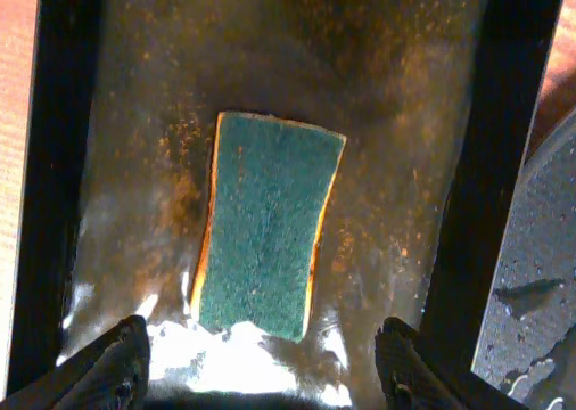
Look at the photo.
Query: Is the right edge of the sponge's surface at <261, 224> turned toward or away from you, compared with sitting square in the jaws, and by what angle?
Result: away by 4°
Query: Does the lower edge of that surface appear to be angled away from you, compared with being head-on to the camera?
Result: yes
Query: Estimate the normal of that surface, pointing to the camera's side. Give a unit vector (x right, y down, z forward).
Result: x=0.14, y=0.14, z=-0.98
